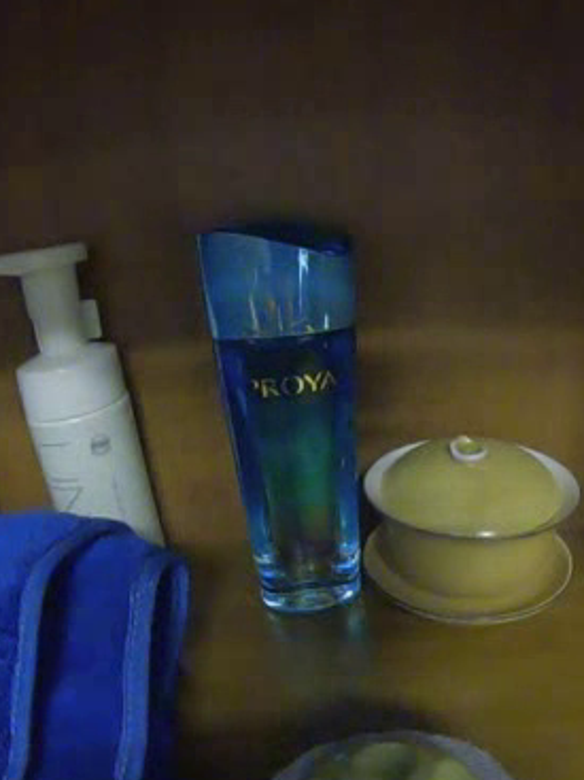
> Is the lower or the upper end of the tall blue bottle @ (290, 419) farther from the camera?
Lower.
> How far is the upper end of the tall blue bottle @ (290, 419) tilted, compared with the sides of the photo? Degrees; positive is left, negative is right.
4
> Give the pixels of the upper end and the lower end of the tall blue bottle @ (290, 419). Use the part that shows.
(278, 225) and (308, 615)
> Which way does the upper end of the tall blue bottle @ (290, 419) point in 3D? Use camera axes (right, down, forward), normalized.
x=-0.06, y=-0.95, z=-0.31
